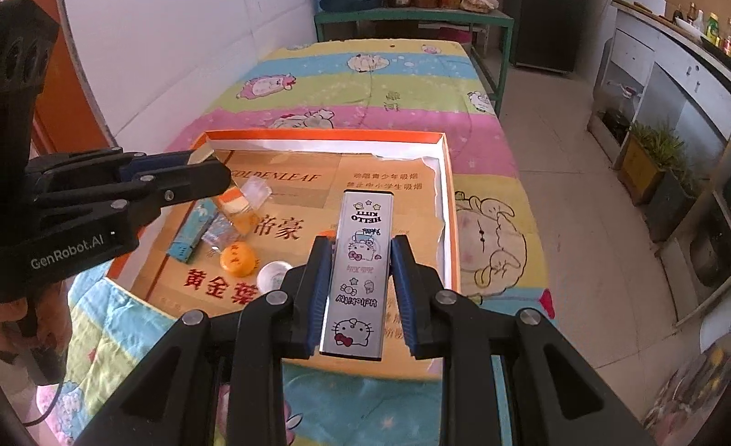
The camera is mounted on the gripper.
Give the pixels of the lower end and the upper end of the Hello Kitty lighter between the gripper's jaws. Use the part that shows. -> 348,358 and 370,190
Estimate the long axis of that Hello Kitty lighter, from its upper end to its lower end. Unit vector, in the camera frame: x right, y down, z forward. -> [-0.11, 0.90, -0.43]
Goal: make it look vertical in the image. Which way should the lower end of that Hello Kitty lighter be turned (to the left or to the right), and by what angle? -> Turn it 7 degrees right
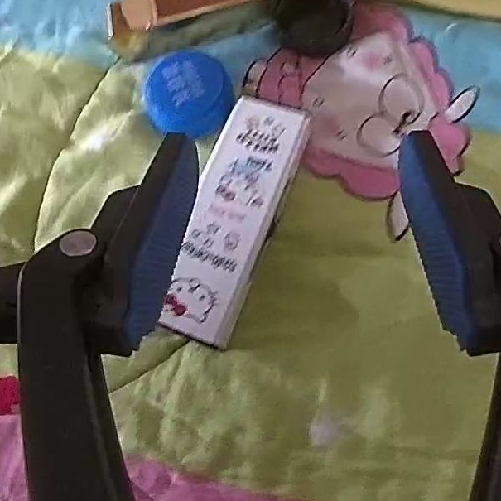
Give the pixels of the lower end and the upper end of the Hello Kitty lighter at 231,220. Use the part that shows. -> 189,338 and 273,101
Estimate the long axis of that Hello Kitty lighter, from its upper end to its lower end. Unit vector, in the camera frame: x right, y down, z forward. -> [-0.30, 0.93, -0.20]
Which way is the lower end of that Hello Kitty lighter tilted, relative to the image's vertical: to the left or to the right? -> Left
